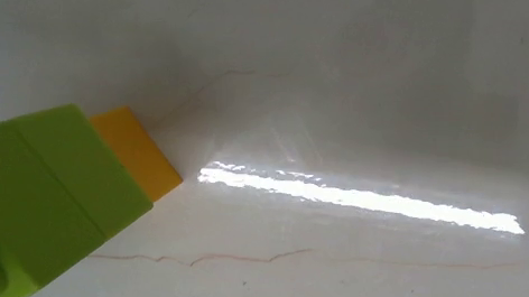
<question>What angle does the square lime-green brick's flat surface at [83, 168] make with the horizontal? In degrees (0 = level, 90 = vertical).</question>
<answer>84 degrees</answer>
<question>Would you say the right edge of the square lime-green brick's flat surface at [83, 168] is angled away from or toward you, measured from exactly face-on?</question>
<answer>Away</answer>
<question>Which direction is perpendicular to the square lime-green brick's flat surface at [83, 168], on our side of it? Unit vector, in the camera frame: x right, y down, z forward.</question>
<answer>x=0.76, y=-0.40, z=-0.51</answer>
